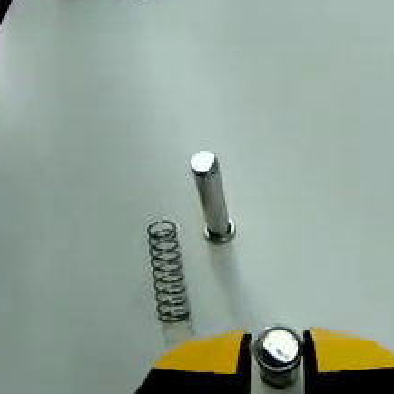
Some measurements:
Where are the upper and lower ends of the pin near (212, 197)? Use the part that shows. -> (202, 151) and (223, 243)
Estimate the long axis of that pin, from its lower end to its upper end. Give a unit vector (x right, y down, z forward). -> (-0.16, -0.56, -0.81)
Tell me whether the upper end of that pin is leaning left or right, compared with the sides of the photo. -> Left.
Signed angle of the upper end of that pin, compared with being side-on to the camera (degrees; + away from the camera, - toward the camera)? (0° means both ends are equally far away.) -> -56
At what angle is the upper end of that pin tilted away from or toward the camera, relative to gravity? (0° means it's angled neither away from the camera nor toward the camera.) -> 0 degrees.
